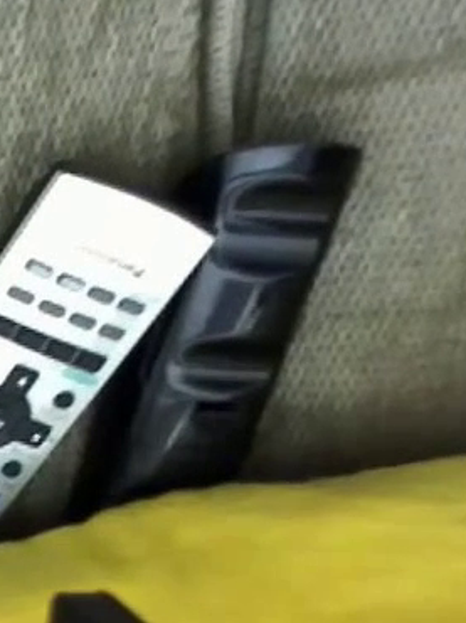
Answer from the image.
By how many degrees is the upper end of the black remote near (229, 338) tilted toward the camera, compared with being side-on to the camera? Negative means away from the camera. 18
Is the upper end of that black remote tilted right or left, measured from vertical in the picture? right
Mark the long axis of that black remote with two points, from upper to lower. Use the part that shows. (315, 138) and (150, 522)
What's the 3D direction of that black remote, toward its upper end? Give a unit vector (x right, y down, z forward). (0.31, -0.91, -0.28)
